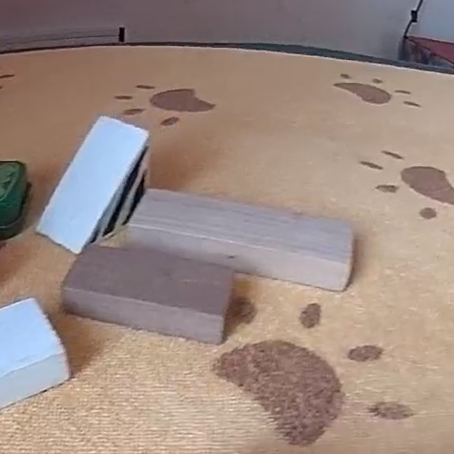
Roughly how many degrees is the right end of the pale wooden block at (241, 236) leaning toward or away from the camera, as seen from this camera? Toward by 7°
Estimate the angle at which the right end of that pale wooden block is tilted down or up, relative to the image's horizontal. Down by 13°
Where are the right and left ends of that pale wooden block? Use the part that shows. (353, 264) and (129, 211)
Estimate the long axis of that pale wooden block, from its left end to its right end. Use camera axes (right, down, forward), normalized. x=0.96, y=0.22, z=-0.15
